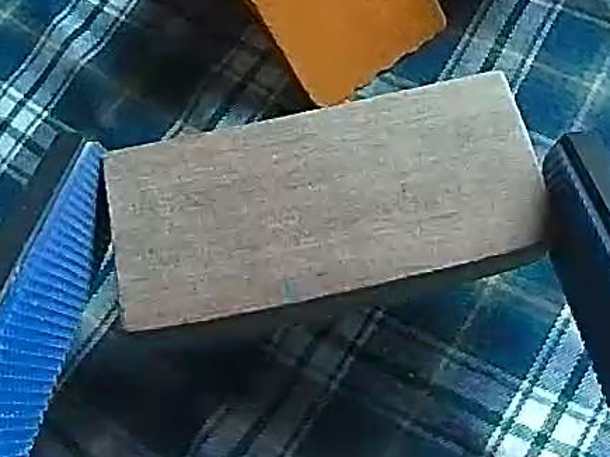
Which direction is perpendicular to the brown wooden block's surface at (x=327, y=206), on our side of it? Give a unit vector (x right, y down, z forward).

[-0.06, -0.32, -0.94]

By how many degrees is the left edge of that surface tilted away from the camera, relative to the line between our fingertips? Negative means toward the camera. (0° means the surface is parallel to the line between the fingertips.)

2

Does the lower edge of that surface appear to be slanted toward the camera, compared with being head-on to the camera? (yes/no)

yes

